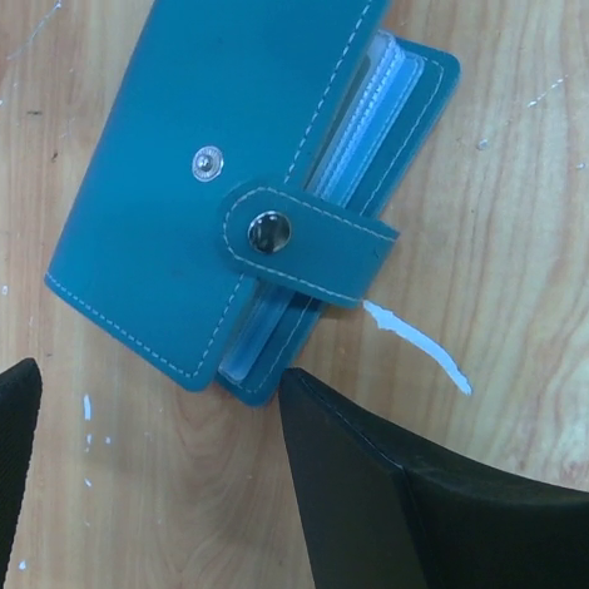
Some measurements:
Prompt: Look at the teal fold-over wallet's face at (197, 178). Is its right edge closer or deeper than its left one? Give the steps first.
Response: Normal (right, down, forward): x=-0.37, y=-0.04, z=-0.93
Result: Closer

